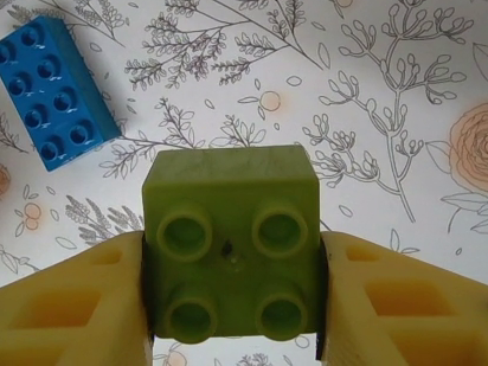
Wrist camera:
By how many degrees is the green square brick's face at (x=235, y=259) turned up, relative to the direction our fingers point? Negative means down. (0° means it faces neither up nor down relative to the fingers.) 21
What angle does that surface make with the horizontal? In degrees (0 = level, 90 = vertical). 9°.
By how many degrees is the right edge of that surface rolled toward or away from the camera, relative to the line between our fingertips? 1° toward.
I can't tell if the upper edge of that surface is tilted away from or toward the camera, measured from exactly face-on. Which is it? Toward.
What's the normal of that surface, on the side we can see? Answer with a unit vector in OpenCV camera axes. x=0.02, y=0.29, z=-0.96
